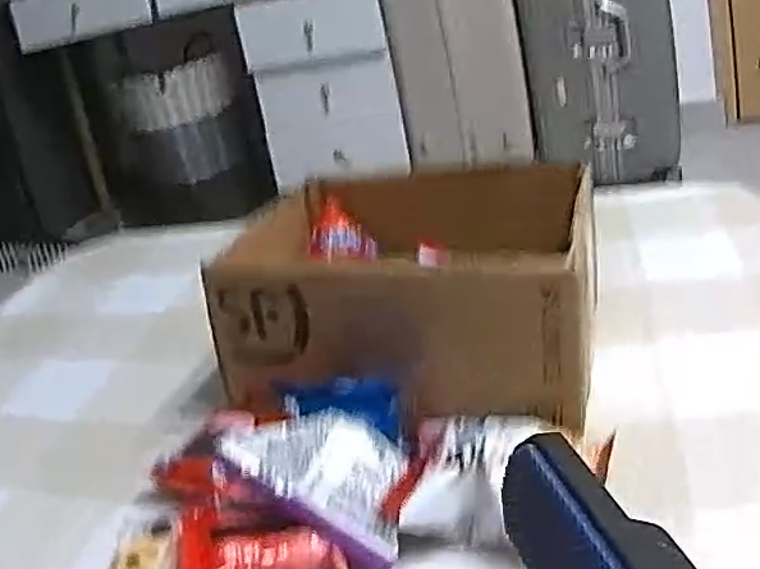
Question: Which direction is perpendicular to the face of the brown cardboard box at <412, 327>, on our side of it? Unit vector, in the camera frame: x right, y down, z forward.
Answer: [-0.34, 0.42, -0.84]

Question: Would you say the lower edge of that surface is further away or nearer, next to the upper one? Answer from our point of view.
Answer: Further away

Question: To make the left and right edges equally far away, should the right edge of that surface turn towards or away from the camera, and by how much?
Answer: Turn it 20 deg away from the camera

